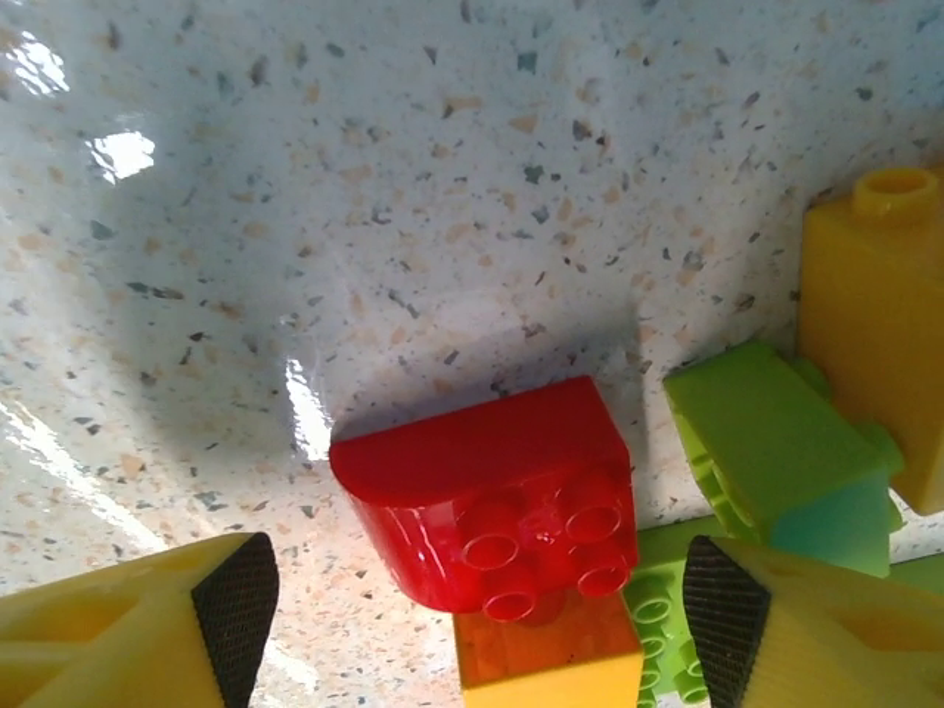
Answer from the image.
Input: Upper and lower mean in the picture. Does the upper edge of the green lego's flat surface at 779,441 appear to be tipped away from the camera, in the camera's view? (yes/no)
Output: Yes
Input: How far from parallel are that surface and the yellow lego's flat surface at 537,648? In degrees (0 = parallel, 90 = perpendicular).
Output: 15°
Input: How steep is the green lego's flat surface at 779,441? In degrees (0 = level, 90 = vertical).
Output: 79°
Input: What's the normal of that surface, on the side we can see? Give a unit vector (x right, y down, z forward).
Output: (-0.29, -0.63, -0.72)
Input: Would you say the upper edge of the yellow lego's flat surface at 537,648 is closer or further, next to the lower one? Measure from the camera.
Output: Further
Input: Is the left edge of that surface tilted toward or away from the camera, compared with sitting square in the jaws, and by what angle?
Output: Away by 1°
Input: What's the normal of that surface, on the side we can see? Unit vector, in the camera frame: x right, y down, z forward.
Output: (-0.03, -0.67, -0.74)
